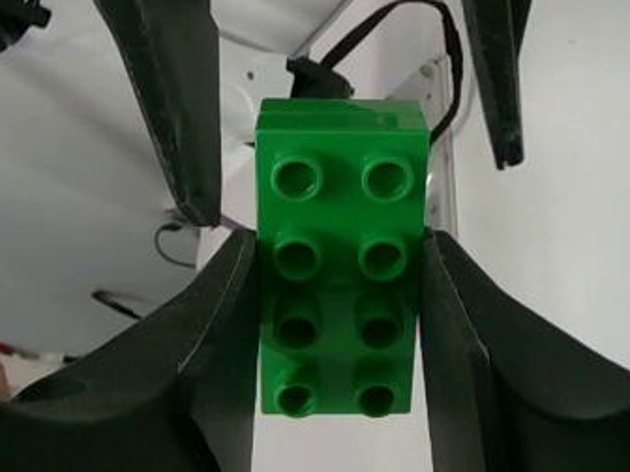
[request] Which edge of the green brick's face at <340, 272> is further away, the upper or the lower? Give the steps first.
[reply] Normal (right, down, forward): [-0.02, 0.42, -0.91]
Result: Lower
